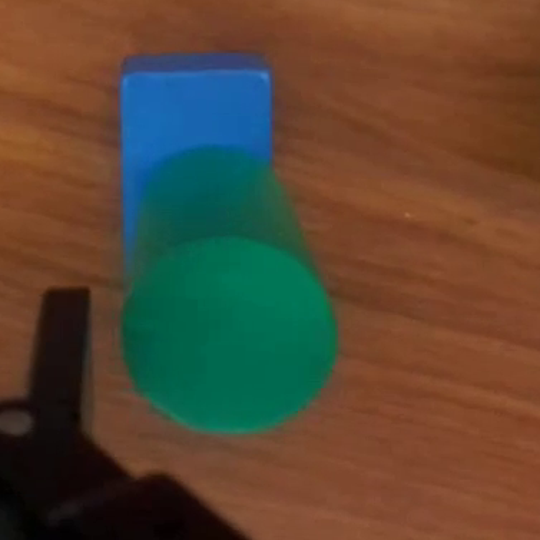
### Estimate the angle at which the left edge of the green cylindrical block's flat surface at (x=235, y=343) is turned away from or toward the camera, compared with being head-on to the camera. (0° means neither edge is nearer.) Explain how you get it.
Normal (right, down, forward): [0.06, 0.26, -0.96]
Result: 2° toward the camera.

